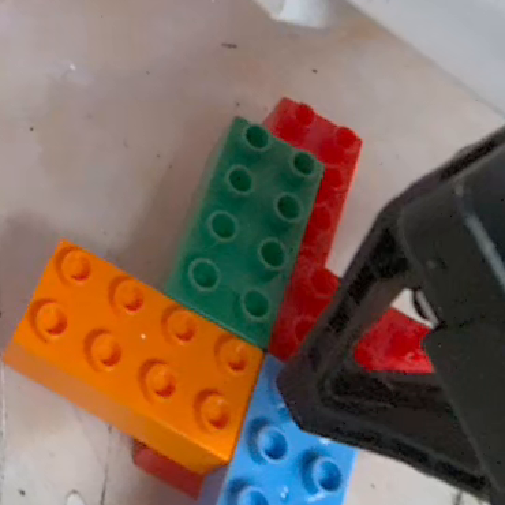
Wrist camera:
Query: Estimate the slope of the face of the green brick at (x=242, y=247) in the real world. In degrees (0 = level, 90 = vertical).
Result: 5 degrees
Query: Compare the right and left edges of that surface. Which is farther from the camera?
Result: Right
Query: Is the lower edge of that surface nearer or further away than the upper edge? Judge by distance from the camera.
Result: Nearer
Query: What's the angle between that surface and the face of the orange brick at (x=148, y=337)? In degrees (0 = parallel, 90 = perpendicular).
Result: 4 degrees
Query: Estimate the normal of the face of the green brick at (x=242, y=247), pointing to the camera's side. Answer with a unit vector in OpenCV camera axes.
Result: (0.33, -0.42, -0.84)
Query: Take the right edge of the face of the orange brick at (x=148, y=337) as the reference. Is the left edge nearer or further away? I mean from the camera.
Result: Nearer
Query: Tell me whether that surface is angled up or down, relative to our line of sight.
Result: Up
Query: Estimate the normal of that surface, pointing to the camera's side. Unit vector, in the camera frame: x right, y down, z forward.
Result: (0.38, -0.37, -0.85)
